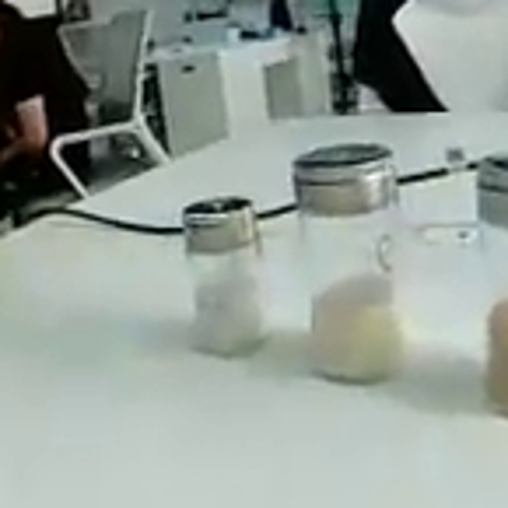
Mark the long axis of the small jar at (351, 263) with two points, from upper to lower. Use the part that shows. (341, 144) and (359, 381)
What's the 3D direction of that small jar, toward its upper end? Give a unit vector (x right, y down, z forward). [-0.11, -0.94, -0.31]
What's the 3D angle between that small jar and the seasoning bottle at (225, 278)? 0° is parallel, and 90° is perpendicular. 2°.
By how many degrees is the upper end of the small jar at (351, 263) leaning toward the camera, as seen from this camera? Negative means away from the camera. 20
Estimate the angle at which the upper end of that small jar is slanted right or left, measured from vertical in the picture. 4° left.
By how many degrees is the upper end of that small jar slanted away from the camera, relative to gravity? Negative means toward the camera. 1
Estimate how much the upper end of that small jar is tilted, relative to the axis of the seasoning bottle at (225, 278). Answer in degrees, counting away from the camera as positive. 0
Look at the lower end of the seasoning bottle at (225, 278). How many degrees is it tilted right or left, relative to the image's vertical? 6° right.
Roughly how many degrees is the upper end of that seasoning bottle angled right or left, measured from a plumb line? 3° right.
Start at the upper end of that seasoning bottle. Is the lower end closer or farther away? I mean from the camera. Farther away.
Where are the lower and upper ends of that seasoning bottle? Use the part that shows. (233, 356) and (218, 199)
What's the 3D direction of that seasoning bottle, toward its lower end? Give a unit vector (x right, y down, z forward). [0.08, 0.95, 0.31]
